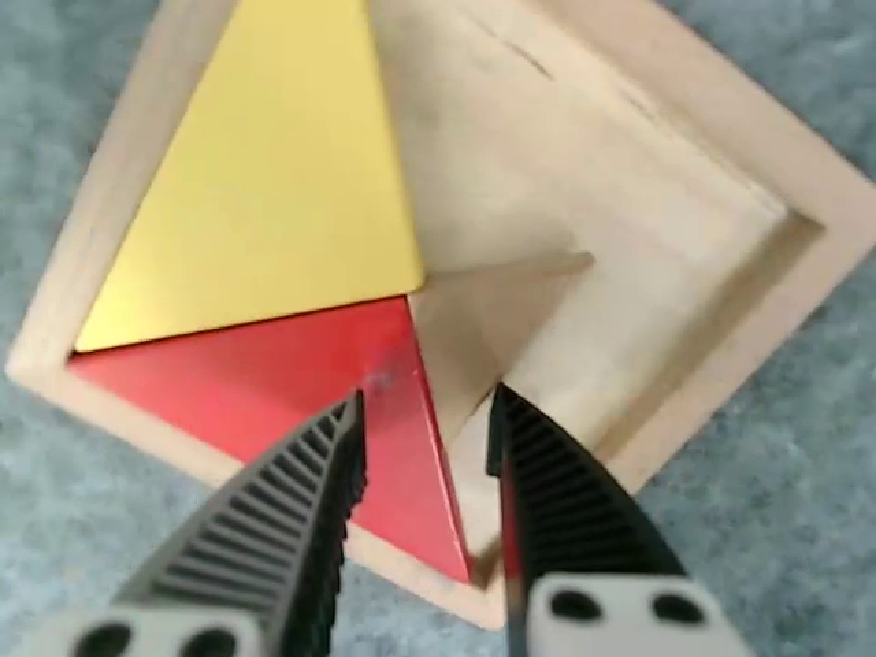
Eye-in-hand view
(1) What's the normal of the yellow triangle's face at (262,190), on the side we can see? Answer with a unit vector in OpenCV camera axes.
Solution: (-0.03, 0.42, -0.91)
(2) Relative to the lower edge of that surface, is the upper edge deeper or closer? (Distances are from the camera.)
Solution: closer
